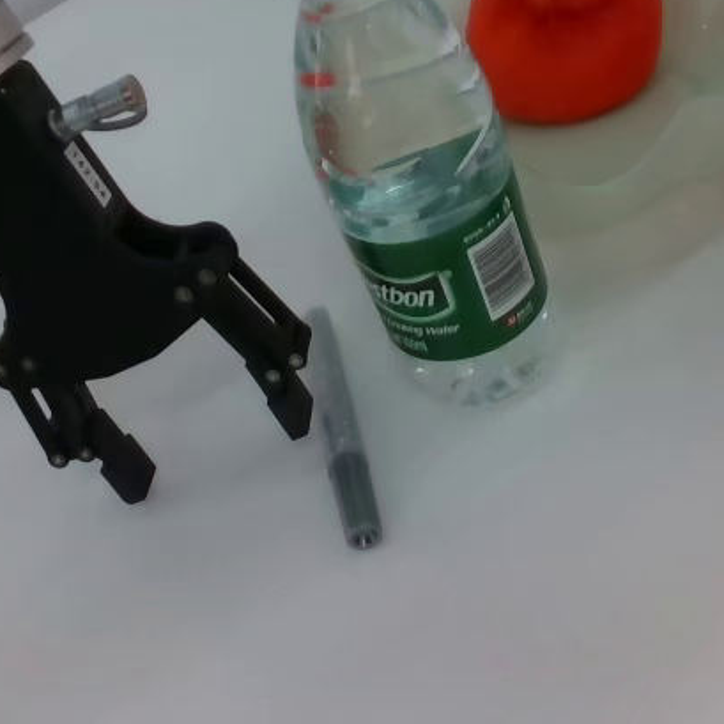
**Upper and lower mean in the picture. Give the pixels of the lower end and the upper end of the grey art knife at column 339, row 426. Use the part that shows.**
column 365, row 549 and column 314, row 308

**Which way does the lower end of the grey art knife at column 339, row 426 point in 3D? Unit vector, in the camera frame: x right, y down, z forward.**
(0.16, 0.64, -0.75)

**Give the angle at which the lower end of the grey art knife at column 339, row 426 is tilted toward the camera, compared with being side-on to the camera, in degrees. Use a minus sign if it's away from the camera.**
46

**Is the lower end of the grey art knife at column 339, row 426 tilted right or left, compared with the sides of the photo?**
Right

